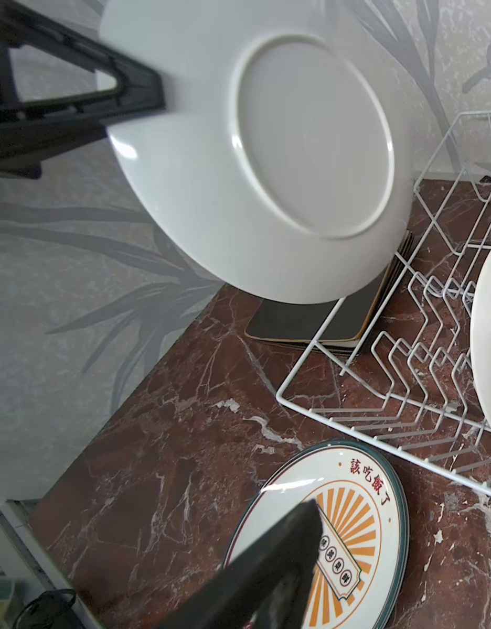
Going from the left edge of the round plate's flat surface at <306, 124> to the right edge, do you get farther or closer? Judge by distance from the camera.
farther

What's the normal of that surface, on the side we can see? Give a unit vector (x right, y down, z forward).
x=0.24, y=0.08, z=-0.97

